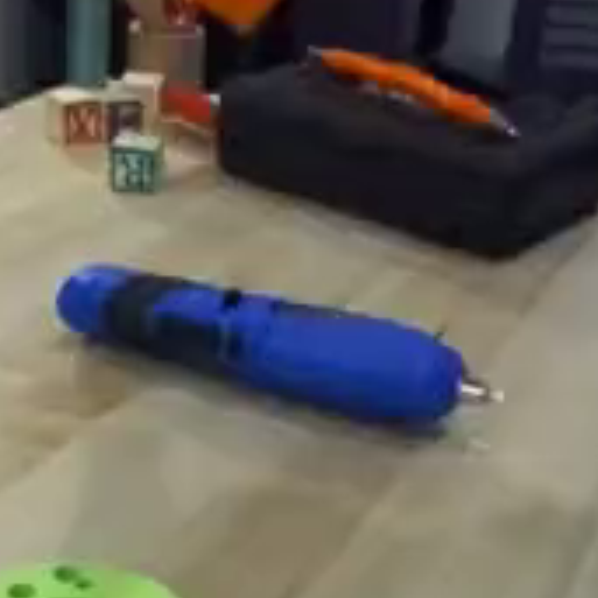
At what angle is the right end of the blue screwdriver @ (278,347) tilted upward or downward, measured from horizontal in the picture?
14 degrees down.
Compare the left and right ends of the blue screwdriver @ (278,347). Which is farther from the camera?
Left.
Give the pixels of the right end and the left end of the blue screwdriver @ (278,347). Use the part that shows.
(496,402) and (58,290)
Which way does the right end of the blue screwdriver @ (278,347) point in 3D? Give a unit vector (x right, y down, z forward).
x=0.91, y=0.22, z=-0.36
